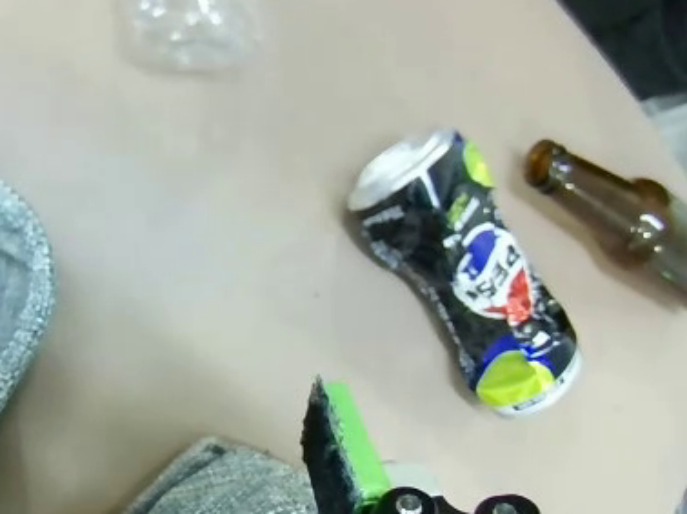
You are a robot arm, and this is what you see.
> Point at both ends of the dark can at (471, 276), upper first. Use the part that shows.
(386, 150) and (546, 407)
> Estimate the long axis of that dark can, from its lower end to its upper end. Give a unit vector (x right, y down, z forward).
x=-0.57, y=-0.79, z=-0.21
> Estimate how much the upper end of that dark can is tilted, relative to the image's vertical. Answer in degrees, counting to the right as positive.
-32
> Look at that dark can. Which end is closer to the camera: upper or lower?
upper
